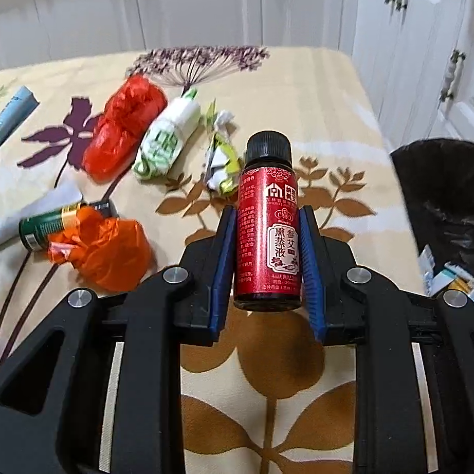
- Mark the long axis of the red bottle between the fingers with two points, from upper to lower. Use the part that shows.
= 268,130 and 270,311
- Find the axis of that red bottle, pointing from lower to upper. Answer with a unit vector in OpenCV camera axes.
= (0.05, -0.92, 0.39)
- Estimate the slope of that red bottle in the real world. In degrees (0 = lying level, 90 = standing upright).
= 9 degrees
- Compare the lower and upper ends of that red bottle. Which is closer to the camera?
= lower
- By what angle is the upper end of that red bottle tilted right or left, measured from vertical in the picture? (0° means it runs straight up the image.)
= 1 degree left
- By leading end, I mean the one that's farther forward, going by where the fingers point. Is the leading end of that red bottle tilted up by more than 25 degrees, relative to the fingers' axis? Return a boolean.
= true
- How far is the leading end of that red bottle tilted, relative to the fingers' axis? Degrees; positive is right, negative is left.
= -1
